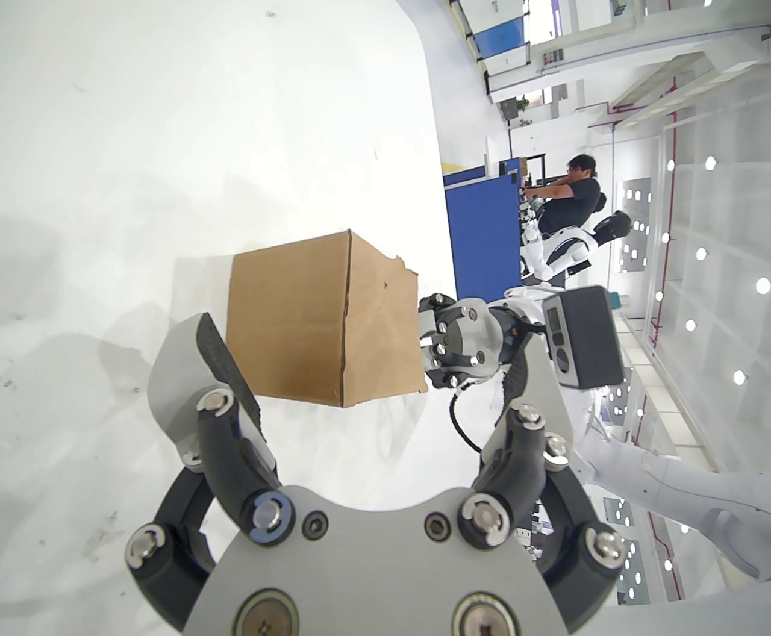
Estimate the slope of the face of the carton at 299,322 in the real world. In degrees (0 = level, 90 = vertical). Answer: 90°
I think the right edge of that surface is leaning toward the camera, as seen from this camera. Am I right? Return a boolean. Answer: true
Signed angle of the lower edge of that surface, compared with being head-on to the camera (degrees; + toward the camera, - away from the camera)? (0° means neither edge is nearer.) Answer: 6
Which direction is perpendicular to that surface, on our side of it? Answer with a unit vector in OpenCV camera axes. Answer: (-0.42, -0.10, -0.90)
